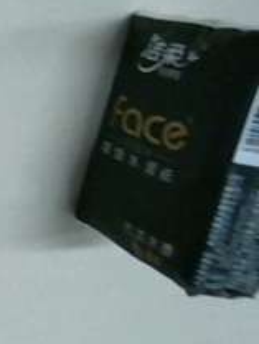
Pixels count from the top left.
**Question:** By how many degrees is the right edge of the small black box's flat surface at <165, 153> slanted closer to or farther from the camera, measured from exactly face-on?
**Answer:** 50° closer

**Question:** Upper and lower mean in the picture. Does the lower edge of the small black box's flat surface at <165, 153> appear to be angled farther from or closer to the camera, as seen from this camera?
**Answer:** closer

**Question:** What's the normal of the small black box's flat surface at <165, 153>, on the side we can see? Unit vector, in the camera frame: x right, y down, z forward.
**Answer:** [-0.79, -0.09, -0.61]

